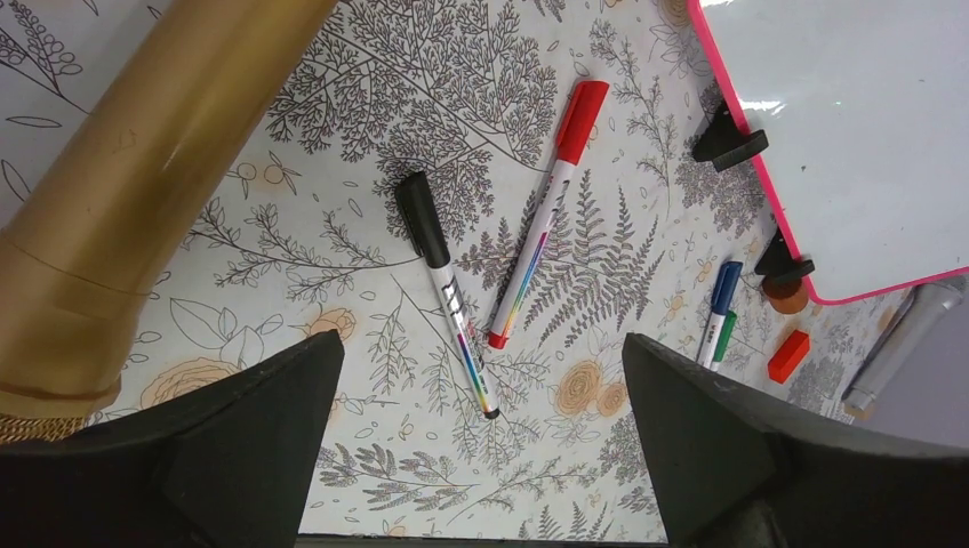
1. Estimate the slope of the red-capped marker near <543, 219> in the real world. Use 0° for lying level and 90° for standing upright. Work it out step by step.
Ends: upper <595, 79>; lower <496, 348>
Axis, lower to upper (right, down, forward): (0.33, -0.93, -0.13)
Up: (0.55, 0.31, -0.78)
Result: 0°
